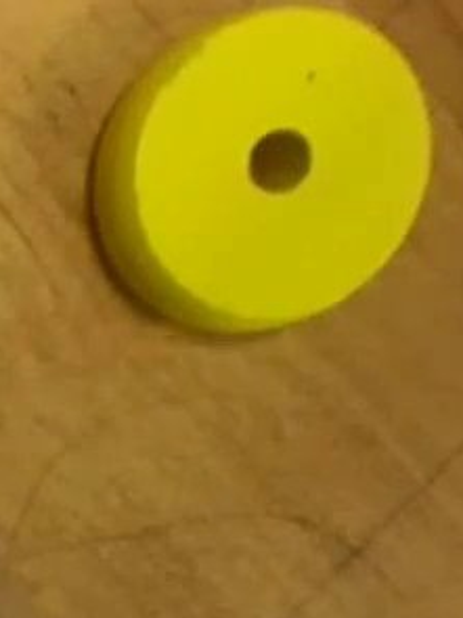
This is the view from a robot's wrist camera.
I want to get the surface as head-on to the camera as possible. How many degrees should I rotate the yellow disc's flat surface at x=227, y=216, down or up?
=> Turn it down by 7°.
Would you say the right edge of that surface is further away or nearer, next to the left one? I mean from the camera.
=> Further away.
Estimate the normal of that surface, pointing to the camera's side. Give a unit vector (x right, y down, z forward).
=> (0.51, -0.06, -0.86)
